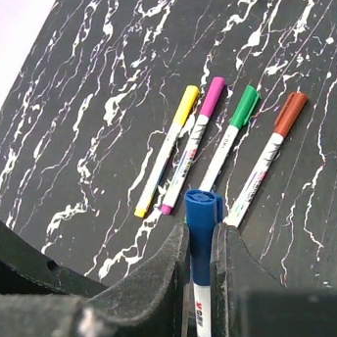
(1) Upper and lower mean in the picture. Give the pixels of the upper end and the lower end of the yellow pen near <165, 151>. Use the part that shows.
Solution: <194, 85> and <137, 216>
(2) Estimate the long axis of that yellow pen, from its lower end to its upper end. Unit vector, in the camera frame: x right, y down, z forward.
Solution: [0.39, -0.91, 0.14]
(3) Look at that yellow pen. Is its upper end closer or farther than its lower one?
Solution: Farther.
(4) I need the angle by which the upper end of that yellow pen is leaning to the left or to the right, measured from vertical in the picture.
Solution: Right by 23°.
